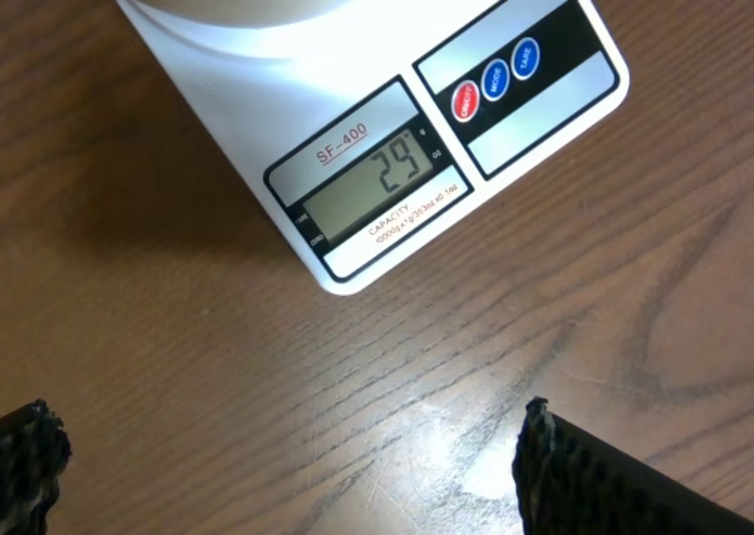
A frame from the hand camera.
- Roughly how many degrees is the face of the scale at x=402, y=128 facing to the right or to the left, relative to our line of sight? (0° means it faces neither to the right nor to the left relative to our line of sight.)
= 14 degrees to the right.
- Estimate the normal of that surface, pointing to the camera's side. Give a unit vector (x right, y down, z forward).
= [0.20, 0.12, -0.97]
